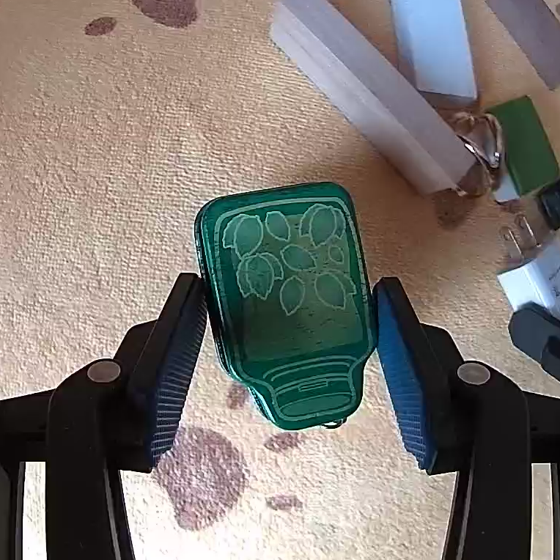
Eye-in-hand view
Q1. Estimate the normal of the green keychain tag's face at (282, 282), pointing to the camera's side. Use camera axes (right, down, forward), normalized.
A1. [0.12, 0.05, -0.99]

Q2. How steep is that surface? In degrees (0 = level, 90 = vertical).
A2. 5°.

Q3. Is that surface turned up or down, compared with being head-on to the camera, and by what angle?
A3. Down by 3°.

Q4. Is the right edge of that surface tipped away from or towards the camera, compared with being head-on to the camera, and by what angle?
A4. Away from the camera by 7°.

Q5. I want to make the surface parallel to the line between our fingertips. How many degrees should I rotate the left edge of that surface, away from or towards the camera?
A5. Turn it away from the camera by 7°.

